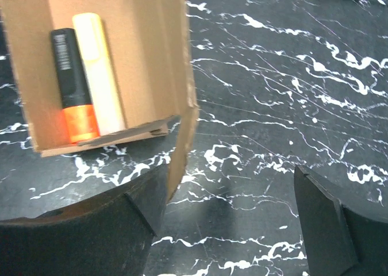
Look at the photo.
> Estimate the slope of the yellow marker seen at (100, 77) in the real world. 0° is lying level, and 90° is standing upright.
9°
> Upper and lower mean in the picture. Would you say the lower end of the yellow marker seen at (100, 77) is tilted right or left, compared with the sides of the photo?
Right
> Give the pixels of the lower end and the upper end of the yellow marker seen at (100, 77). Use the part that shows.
(113, 133) and (85, 13)
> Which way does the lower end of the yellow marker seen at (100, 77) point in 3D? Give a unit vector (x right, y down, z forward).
x=0.22, y=0.98, z=-0.02
